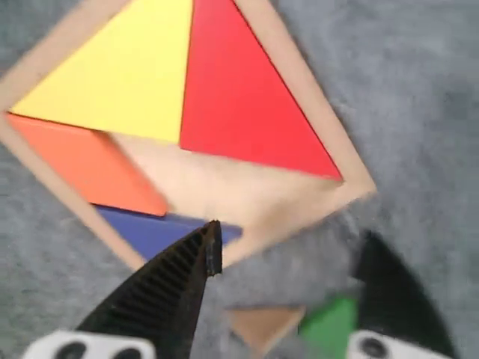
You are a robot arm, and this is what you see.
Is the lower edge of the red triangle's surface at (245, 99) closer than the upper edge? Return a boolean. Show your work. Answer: Normal (right, down, forward): x=-0.06, y=0.43, z=-0.90
Result: False
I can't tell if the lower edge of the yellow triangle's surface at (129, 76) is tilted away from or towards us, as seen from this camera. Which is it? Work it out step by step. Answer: Normal (right, down, forward): x=-0.07, y=0.44, z=-0.89
Result: Away
